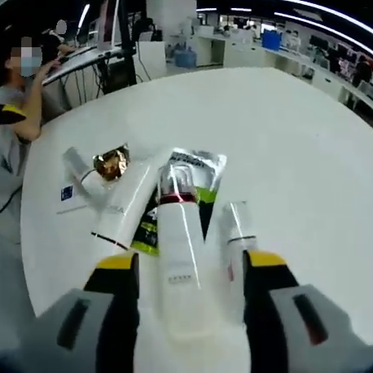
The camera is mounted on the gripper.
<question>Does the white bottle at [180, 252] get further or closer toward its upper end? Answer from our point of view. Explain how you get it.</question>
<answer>Ends: upper [175, 163]; lower [188, 338]
Axis, lower to upper (right, down, forward): x=-0.08, y=-0.80, z=0.60
Result: further</answer>
